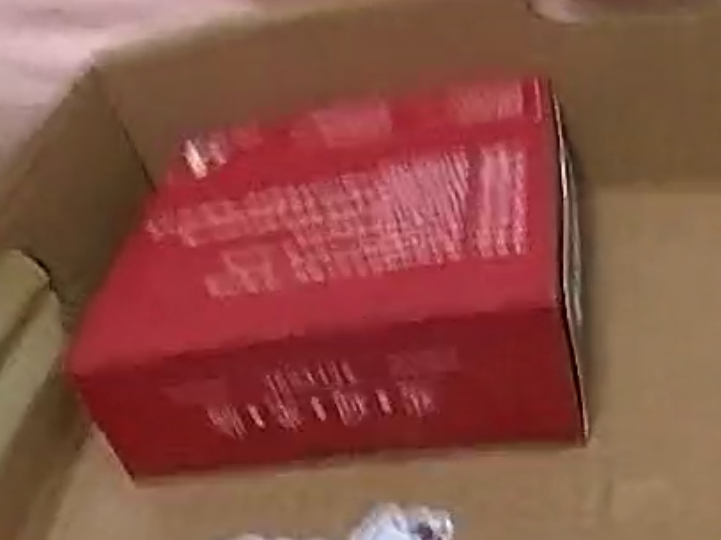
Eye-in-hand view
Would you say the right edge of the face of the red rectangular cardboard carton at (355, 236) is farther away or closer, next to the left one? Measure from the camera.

Closer

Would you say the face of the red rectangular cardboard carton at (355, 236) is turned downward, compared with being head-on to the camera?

Nope

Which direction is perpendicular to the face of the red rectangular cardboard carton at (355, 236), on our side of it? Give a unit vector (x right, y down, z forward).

x=-0.28, y=-0.80, z=-0.53

